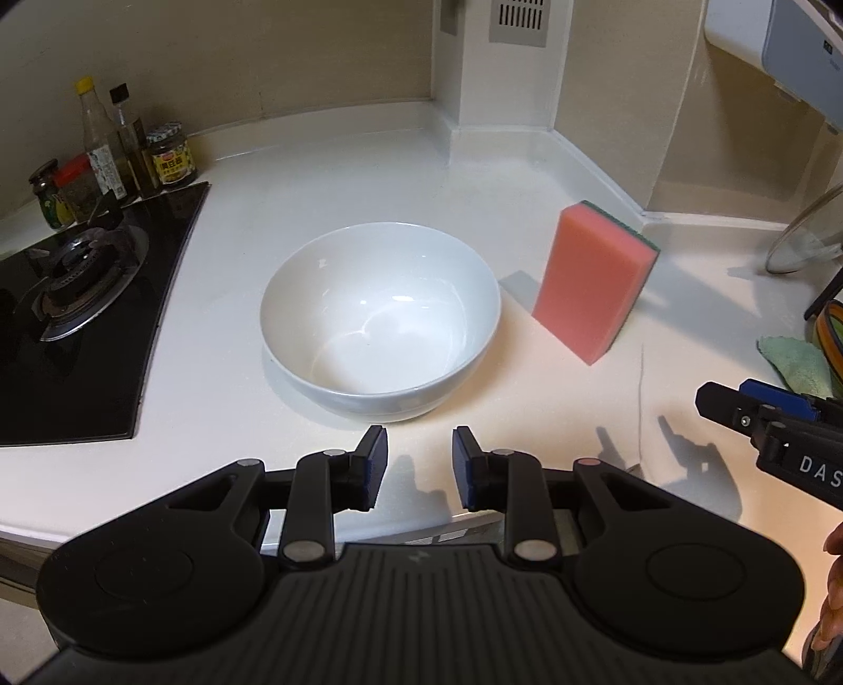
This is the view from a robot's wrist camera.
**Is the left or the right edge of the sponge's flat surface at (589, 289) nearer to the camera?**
The right edge.

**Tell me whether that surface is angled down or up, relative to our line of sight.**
Down.

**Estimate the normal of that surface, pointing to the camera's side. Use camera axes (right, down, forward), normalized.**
(-0.78, 0.47, -0.42)

